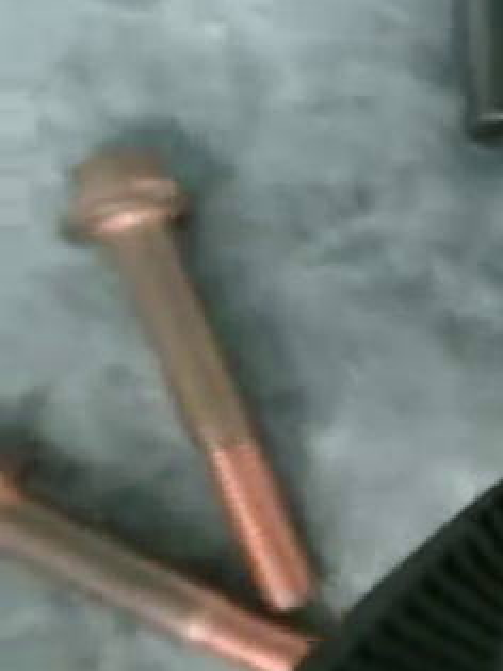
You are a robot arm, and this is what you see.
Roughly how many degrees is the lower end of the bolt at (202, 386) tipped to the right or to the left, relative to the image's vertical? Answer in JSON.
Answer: {"direction": "right", "degrees": 24}
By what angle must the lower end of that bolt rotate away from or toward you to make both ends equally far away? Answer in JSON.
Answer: {"turn": "away", "degrees": 9}
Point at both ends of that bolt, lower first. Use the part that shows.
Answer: (299, 606) and (101, 153)
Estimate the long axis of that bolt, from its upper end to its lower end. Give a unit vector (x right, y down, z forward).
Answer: [0.37, 0.91, -0.18]
